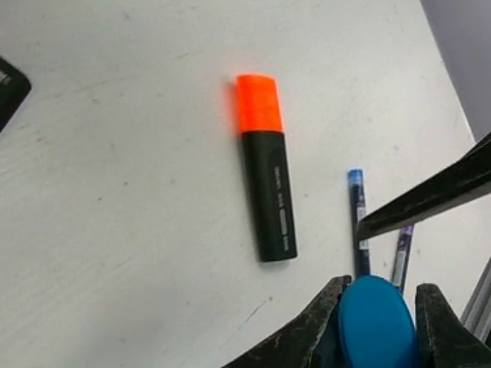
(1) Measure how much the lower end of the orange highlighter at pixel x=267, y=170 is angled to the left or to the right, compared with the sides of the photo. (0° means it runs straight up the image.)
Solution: Right by 5 deg.
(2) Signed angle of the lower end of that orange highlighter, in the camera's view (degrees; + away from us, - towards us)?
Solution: -7
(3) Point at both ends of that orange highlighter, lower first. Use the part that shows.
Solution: x=275, y=261 and x=258, y=74
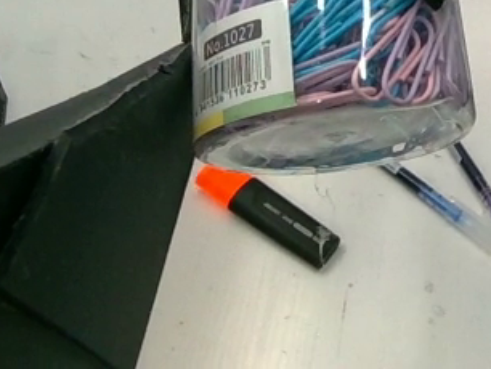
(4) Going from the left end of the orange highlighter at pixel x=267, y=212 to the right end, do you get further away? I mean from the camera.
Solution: Nope.
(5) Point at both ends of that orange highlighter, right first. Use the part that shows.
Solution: x=333, y=255 and x=202, y=168
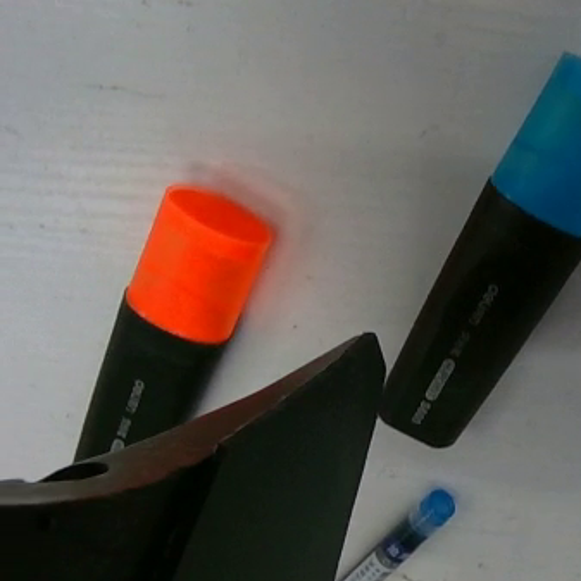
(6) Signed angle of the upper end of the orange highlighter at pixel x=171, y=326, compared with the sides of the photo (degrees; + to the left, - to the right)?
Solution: -23
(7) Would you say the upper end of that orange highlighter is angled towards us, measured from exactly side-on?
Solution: Yep.
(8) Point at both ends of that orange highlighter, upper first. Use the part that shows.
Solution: x=225, y=196 and x=113, y=467
